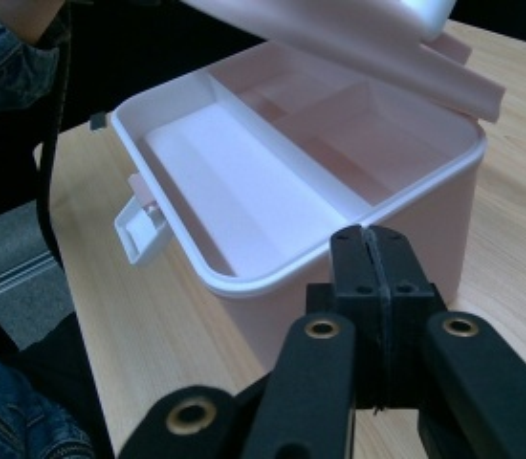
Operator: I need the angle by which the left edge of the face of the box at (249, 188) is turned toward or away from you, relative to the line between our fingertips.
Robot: Away from me by 9 deg.
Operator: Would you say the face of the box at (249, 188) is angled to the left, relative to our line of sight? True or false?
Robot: True.
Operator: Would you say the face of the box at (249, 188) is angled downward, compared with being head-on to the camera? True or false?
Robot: False.
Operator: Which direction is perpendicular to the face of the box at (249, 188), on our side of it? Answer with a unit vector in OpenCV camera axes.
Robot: (-0.27, -0.67, -0.69)
